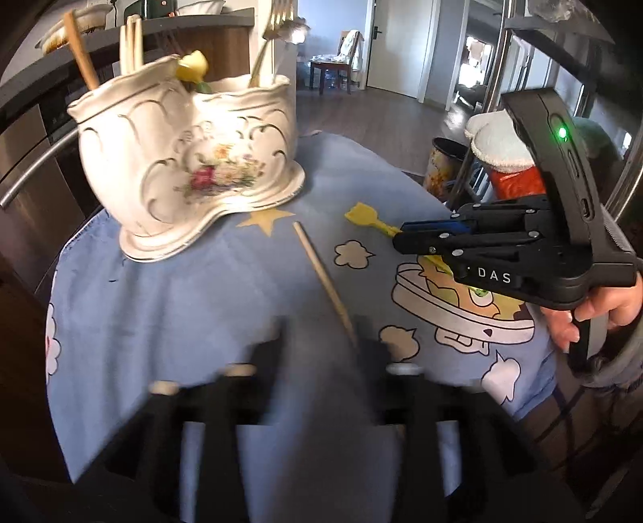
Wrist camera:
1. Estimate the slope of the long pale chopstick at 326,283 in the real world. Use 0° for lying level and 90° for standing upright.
1°
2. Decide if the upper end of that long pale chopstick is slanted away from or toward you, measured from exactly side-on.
Away
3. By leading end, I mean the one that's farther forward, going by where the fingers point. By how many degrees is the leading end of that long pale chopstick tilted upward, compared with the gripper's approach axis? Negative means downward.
37
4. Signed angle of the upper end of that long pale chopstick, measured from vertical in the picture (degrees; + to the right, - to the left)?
-27
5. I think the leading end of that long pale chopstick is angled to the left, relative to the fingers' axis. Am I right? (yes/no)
Yes
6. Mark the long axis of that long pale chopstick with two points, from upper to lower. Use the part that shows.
295,221 and 358,344
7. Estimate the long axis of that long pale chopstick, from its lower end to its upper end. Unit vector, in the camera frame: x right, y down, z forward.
[-0.39, -0.73, 0.57]
